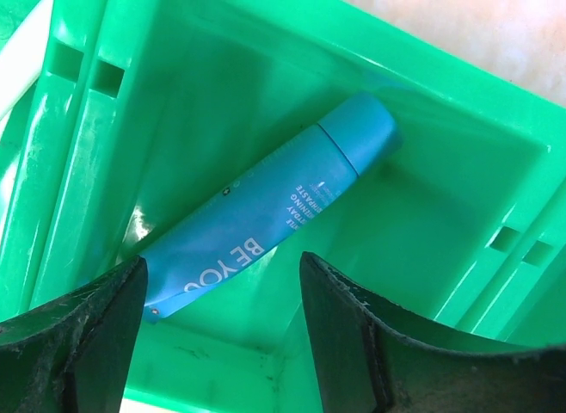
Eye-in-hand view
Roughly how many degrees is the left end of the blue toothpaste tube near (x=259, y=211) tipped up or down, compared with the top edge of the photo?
38 deg down
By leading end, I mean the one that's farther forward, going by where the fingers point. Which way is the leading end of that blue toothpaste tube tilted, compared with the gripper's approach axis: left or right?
right
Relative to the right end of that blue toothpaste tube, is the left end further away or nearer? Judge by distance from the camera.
further away
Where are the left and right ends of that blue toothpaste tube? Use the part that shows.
(x=135, y=306) and (x=388, y=111)
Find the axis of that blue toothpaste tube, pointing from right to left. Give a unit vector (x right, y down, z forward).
[-0.79, 0.61, 0.10]
